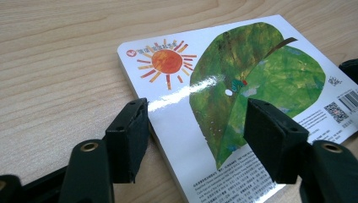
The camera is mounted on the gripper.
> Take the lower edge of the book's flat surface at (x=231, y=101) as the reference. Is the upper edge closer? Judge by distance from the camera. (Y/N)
N
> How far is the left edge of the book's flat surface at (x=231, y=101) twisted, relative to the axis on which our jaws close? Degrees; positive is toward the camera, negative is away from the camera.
10
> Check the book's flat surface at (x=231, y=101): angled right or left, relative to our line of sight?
Right.
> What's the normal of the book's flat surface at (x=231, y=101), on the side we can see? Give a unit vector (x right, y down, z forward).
x=0.17, y=-0.50, z=-0.85
